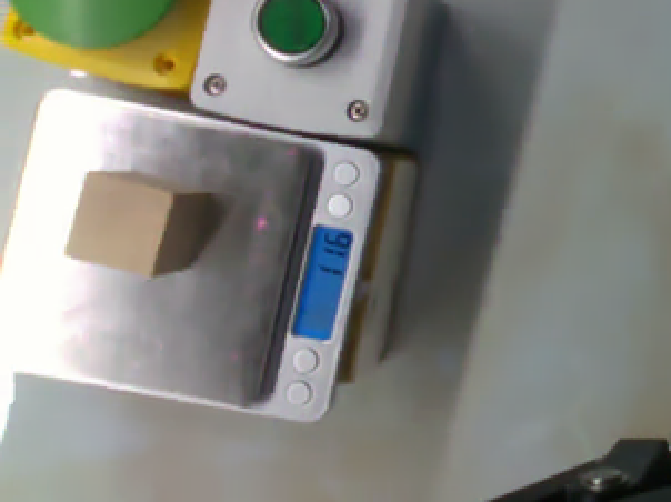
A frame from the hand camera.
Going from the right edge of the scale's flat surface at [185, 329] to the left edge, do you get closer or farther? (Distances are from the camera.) farther
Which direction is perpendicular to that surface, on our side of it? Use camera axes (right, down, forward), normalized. x=-0.26, y=0.03, z=-0.96
